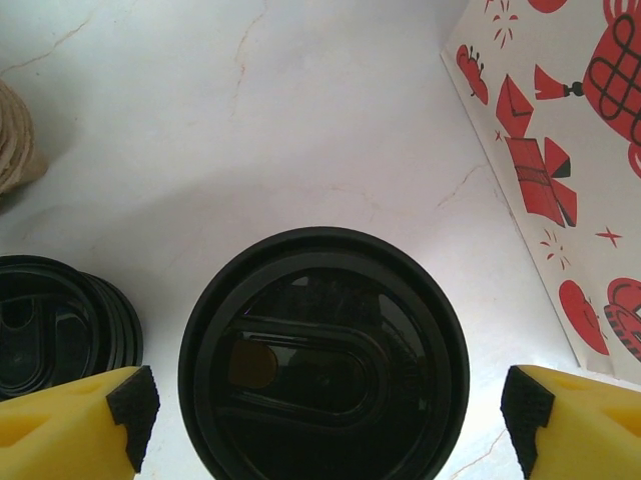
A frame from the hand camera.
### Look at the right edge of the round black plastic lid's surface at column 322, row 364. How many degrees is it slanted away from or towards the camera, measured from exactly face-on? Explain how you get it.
Normal (right, down, forward): x=-0.05, y=-0.15, z=-0.99
Result: towards by 3°

